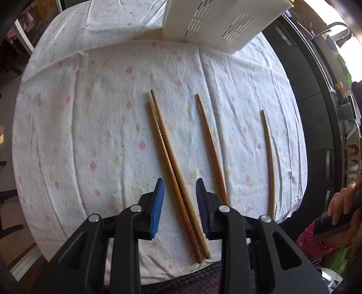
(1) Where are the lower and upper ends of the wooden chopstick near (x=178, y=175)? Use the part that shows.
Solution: (x=208, y=259) and (x=151, y=89)
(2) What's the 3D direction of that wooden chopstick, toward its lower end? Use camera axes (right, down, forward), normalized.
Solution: (0.31, 0.95, 0.01)
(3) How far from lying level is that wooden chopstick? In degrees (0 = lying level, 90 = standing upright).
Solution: 1°
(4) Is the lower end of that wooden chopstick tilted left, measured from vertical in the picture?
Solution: no
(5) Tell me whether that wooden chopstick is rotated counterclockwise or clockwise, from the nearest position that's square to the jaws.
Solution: counterclockwise
